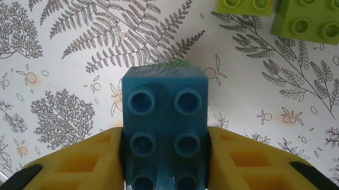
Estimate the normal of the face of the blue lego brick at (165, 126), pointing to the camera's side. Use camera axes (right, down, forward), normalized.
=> x=0.00, y=0.28, z=-0.96
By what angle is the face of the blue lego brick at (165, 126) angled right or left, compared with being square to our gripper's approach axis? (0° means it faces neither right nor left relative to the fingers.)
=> left by 2 deg
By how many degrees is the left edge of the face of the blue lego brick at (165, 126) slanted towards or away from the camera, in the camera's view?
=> away from the camera by 1 deg
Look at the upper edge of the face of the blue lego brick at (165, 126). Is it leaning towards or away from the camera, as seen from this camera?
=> towards the camera
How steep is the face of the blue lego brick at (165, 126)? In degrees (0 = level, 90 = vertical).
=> 9 deg
